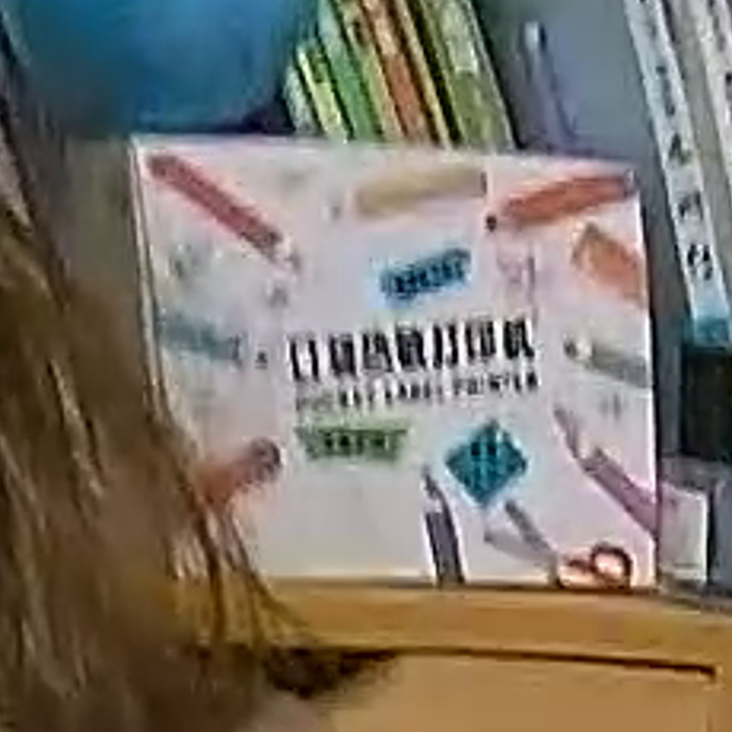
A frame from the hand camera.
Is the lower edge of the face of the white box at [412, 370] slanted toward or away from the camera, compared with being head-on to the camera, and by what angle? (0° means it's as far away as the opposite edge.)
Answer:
4° away
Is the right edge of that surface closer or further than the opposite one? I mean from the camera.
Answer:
further
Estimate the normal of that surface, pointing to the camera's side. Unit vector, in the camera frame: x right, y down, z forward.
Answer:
[0.36, 0.06, -0.93]
